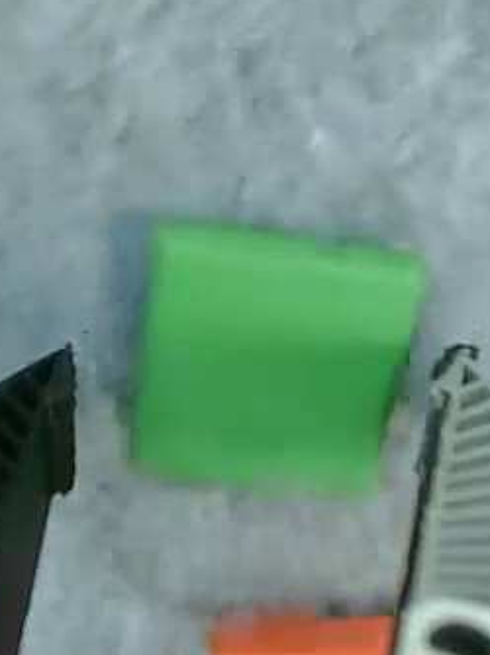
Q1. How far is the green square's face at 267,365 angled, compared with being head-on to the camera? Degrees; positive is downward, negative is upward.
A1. 26

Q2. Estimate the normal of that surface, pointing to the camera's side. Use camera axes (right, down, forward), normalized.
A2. (0.02, 0.40, -0.92)

